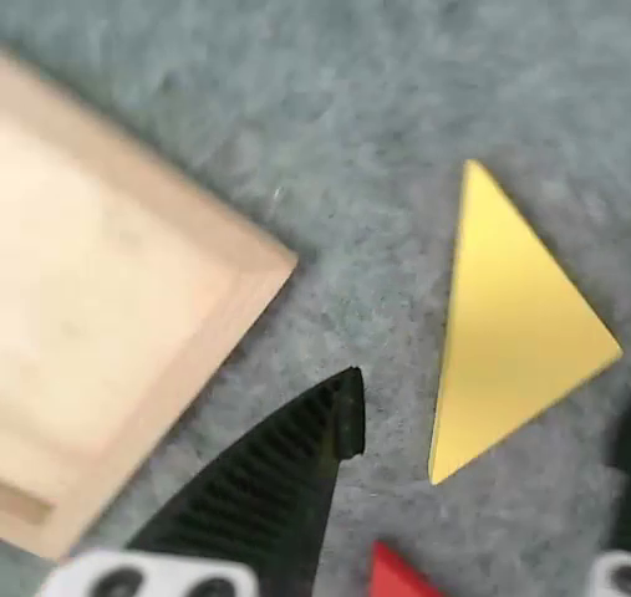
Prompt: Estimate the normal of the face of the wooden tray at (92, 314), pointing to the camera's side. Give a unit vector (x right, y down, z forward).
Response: [-0.08, 0.35, -0.93]

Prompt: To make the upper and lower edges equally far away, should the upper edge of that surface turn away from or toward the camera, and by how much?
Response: turn it 24 degrees away from the camera

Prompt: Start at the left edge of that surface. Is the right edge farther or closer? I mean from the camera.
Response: closer

